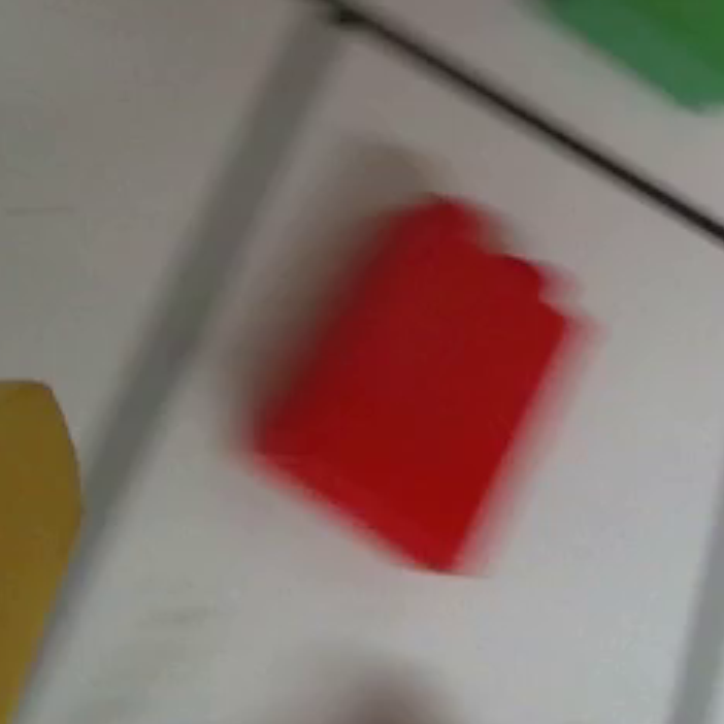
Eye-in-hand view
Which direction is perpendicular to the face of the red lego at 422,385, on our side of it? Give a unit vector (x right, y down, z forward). x=0.42, y=-0.02, z=-0.91
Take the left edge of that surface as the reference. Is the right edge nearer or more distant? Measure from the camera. more distant
